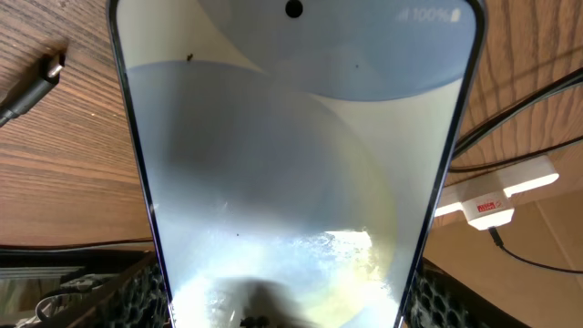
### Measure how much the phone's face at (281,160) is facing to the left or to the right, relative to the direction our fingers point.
3° to the left

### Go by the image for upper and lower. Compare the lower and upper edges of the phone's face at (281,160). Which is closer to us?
the upper edge

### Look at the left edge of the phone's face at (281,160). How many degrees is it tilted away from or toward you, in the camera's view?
6° away from me

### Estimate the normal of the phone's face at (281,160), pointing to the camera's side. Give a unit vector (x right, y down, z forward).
(-0.06, 0.39, -0.92)

